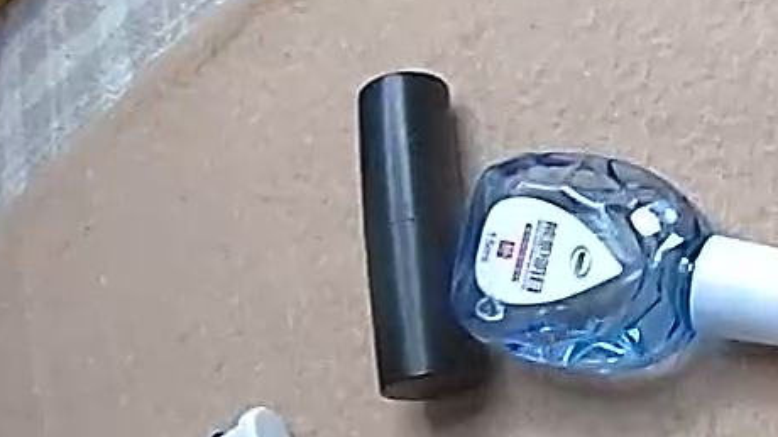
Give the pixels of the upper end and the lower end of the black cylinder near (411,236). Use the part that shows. (407,71) and (422,401)
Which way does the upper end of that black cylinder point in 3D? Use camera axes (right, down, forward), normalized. [-0.03, -0.93, 0.37]
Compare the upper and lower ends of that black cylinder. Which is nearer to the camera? the lower end
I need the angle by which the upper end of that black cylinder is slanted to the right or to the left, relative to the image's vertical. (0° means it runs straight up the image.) to the left by 3 degrees
